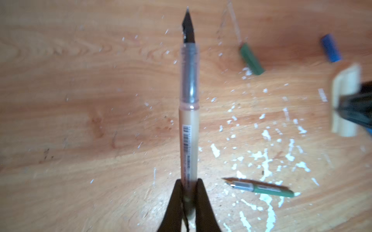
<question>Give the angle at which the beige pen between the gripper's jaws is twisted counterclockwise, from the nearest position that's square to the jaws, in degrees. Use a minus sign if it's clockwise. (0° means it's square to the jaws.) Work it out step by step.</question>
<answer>Ends: upper (190,7); lower (188,219)
Axis, lower to upper (right, down, forward): x=0.00, y=-0.95, z=-0.30
Fingers: x=0.01, y=-0.48, z=0.88
Result: -1</answer>
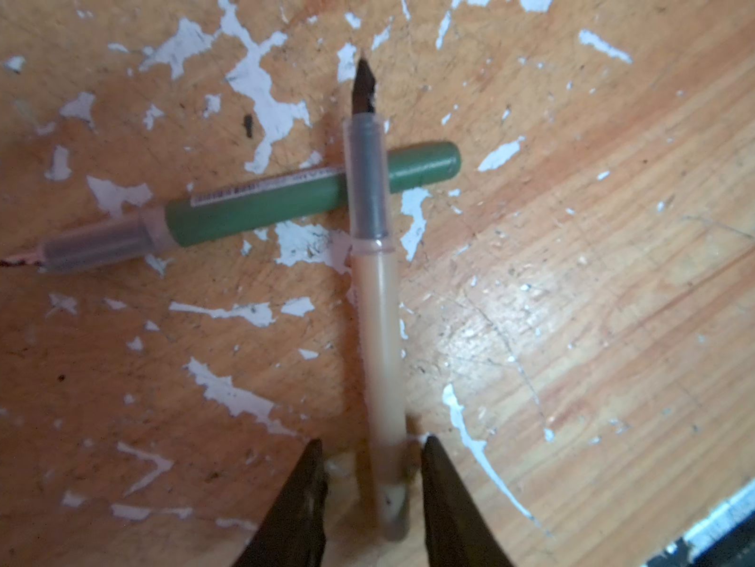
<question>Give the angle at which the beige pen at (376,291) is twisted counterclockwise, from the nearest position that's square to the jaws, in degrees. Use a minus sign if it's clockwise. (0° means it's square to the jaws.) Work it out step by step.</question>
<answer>Ends: upper (358,59); lower (397,540)
Axis, lower to upper (right, down, forward): x=-0.08, y=-0.97, z=-0.21
Fingers: x=-0.03, y=-0.48, z=0.88
Result: 5</answer>
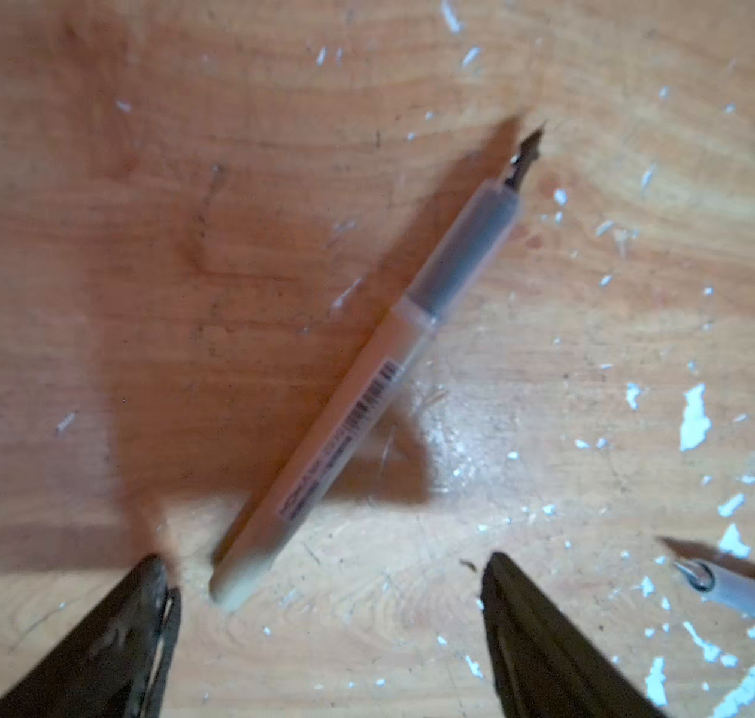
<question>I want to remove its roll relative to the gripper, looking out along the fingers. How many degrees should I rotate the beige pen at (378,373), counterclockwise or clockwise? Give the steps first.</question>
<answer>Ends: upper (544,132); lower (218,604)
Axis, lower to upper (right, down, forward): x=0.58, y=-0.80, z=-0.15
Fingers: x=-0.13, y=-0.48, z=0.87
Result: turn it CCW by 35 deg</answer>
